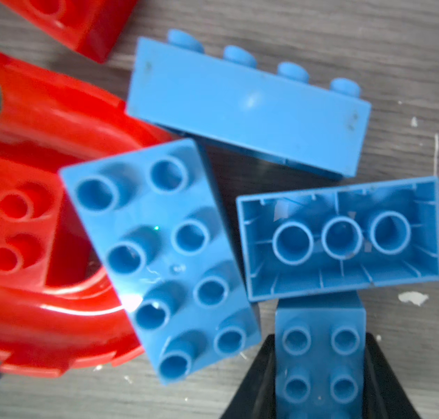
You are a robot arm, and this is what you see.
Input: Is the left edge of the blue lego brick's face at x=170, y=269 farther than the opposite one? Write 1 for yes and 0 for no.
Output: 1
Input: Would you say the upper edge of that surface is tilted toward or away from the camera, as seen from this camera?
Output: toward the camera
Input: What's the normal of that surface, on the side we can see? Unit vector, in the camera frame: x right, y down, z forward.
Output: x=-0.13, y=0.12, z=-0.98
